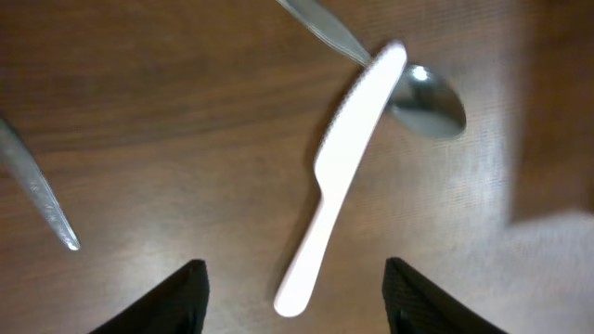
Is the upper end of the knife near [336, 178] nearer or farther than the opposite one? nearer
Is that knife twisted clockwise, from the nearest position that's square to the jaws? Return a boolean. true
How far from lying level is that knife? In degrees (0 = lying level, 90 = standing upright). 1°
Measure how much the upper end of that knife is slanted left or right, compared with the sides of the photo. 20° right
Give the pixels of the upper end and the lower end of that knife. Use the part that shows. [386, 38] and [286, 317]
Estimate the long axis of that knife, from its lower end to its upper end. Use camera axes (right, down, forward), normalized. [0.26, -0.88, -0.40]
